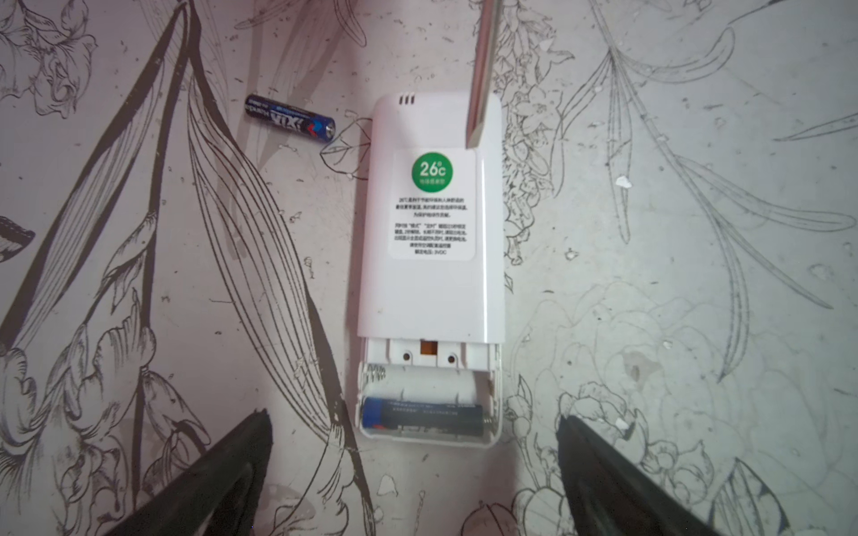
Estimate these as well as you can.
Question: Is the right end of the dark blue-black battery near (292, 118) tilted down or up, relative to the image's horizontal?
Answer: down

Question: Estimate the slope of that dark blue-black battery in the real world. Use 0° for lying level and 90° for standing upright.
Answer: 2 degrees

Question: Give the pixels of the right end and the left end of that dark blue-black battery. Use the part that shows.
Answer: (335, 132) and (244, 102)

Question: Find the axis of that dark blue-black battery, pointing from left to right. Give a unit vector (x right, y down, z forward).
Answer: (0.94, 0.33, -0.06)

